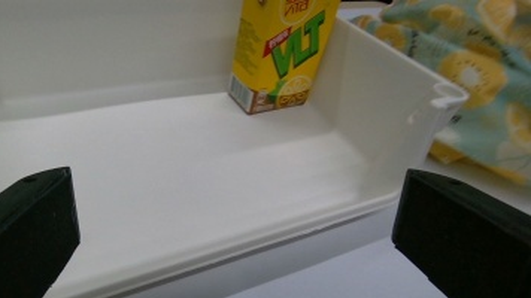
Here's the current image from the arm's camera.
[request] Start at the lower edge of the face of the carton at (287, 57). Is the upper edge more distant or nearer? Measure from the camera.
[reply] Nearer
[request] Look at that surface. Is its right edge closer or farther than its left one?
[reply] Farther
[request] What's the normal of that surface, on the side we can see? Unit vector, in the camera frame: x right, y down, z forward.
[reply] [0.51, 0.57, -0.64]
